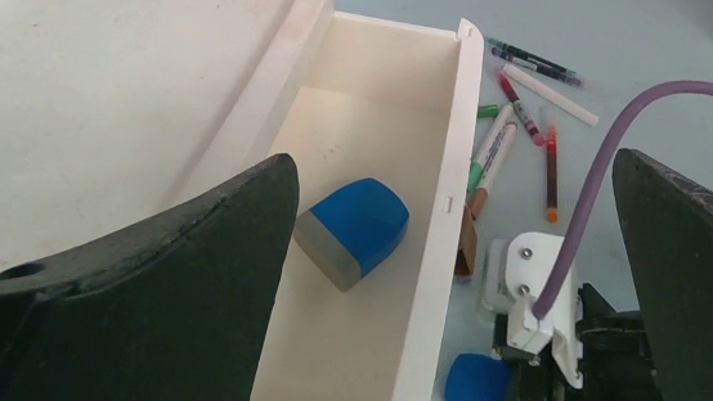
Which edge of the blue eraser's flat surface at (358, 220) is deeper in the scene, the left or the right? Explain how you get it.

Normal (right, down, forward): [0.14, -0.56, -0.81]
Result: the right edge

